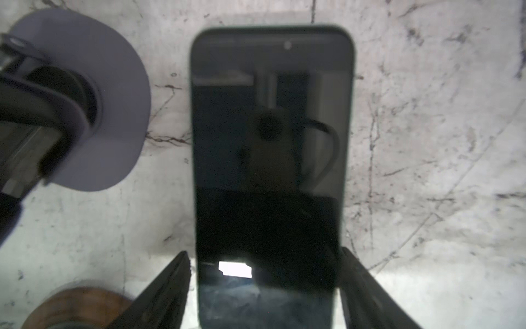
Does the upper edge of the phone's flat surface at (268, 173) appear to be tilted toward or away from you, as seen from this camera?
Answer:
toward
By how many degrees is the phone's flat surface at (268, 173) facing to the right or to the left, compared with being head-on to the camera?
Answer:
0°
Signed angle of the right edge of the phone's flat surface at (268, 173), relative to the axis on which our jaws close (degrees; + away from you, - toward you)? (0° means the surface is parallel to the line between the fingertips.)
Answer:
-5
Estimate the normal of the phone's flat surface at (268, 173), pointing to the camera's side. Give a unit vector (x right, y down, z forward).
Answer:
x=-0.03, y=0.18, z=-0.98
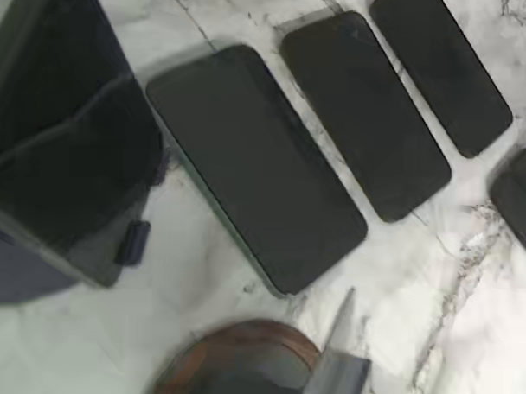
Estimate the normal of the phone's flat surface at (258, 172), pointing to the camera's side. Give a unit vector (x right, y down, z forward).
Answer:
x=0.32, y=-0.24, z=-0.92
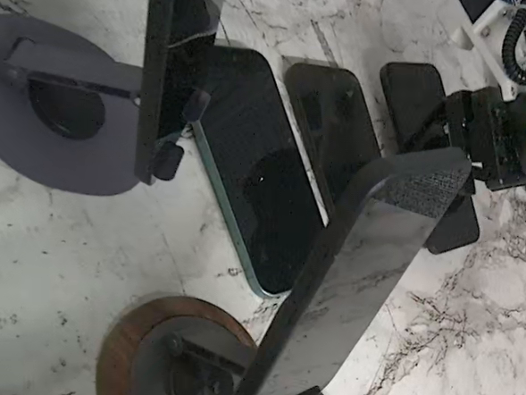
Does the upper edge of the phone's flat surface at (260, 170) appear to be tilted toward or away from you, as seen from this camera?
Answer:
away
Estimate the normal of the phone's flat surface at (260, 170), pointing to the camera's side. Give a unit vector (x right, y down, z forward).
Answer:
x=0.58, y=-0.35, z=-0.74
